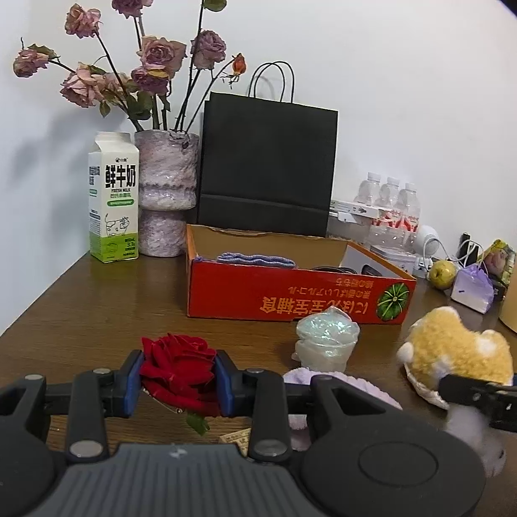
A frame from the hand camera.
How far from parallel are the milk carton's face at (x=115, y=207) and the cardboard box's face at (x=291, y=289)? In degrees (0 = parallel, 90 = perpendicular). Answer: 35 deg
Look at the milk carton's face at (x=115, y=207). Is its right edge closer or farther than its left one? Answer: farther
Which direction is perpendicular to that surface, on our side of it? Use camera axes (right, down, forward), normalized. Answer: [0.74, 0.26, -0.62]
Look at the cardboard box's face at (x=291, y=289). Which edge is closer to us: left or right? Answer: the left edge
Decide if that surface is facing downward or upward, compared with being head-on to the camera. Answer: downward
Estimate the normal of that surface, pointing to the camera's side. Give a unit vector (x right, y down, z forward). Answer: [0.22, 0.34, -0.91]
